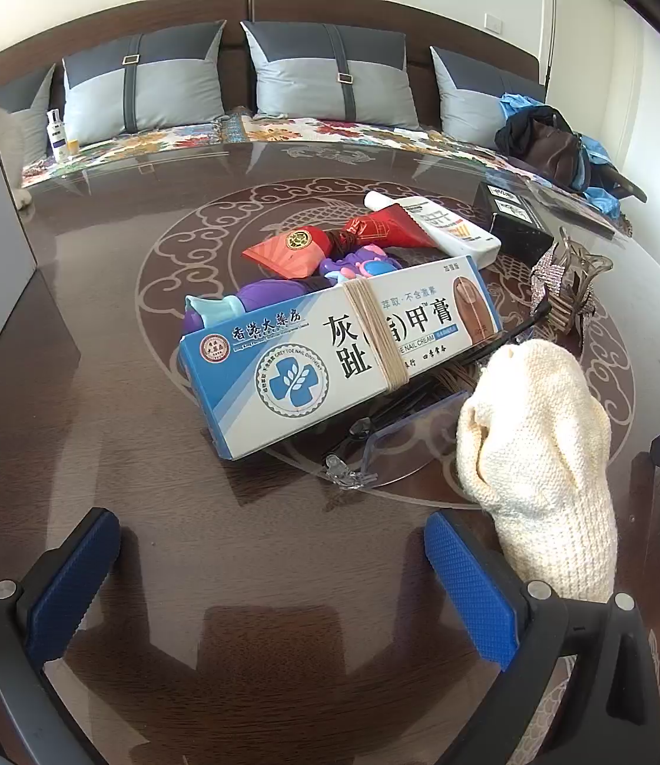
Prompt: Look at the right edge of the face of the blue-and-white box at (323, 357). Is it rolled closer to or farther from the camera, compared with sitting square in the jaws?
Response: farther

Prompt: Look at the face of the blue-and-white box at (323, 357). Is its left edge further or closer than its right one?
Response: closer

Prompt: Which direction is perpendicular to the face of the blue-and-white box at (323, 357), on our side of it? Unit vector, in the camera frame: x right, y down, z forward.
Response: [0.42, -0.16, -0.89]

